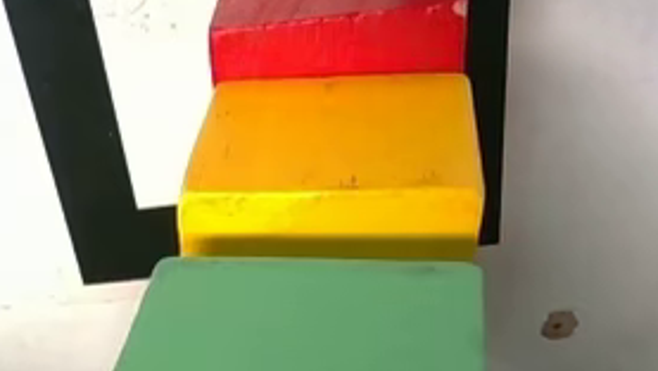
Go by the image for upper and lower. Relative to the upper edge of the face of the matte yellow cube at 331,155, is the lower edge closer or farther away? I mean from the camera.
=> Closer.
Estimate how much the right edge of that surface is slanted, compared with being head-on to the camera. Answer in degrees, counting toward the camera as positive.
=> 4
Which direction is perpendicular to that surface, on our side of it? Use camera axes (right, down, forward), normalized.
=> x=-0.03, y=-0.87, z=-0.49
